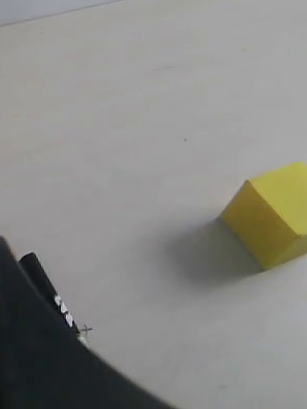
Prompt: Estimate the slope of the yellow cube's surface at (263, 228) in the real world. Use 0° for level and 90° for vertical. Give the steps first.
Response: Normal (right, down, forward): (-0.80, 0.30, -0.52)
Up: (0.29, -0.56, -0.77)
Result: 90°

